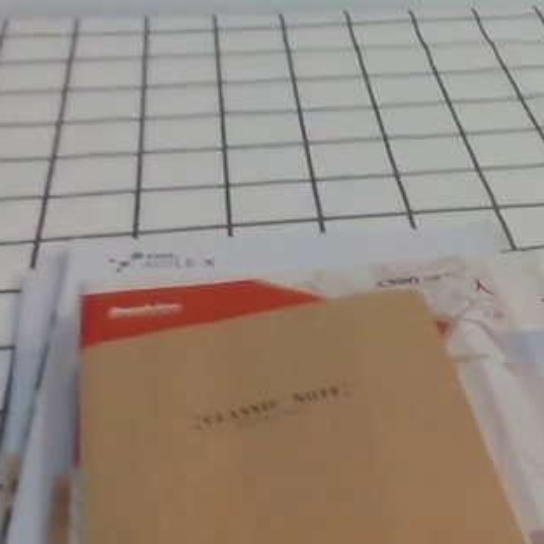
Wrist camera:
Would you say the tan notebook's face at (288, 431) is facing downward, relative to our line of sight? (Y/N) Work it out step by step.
Normal (right, down, forward): (-0.08, -0.77, -0.63)
Result: N
